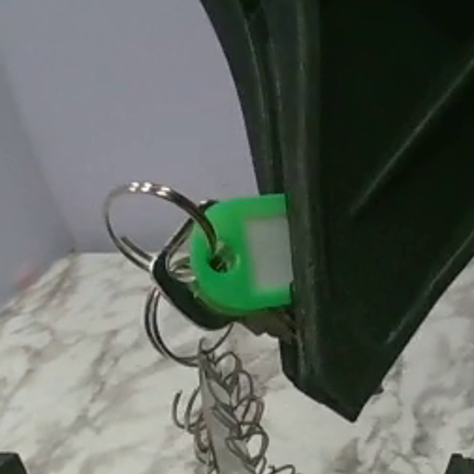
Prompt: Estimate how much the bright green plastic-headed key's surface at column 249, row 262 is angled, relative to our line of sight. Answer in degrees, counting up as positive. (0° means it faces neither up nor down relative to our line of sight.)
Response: 4

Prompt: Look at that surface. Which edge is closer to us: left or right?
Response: left

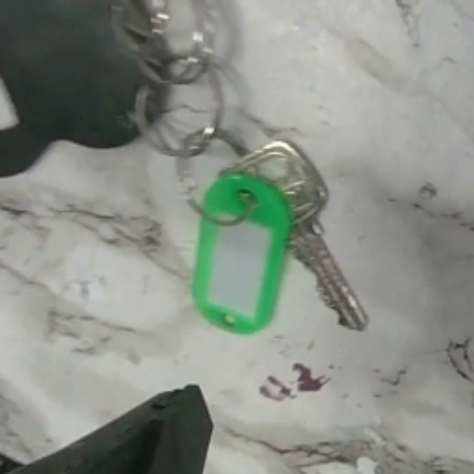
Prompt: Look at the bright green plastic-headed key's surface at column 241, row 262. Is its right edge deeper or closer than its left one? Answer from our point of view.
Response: closer

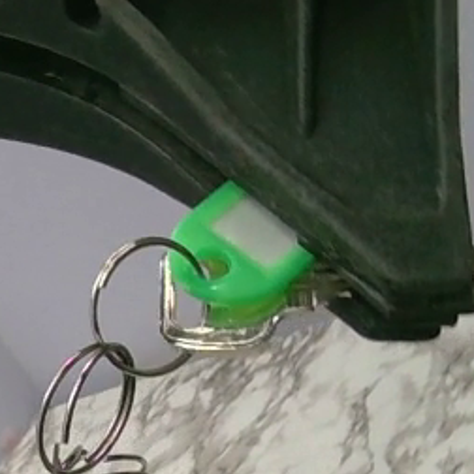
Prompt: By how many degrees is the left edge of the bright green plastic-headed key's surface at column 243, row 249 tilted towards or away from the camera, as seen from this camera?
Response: towards by 5°

